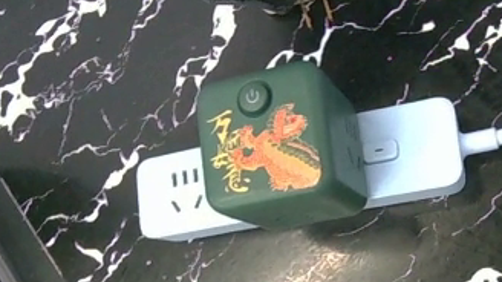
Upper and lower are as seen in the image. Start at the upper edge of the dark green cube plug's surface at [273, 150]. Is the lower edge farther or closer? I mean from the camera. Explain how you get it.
Normal (right, down, forward): x=-0.43, y=-0.26, z=-0.86
Result: closer

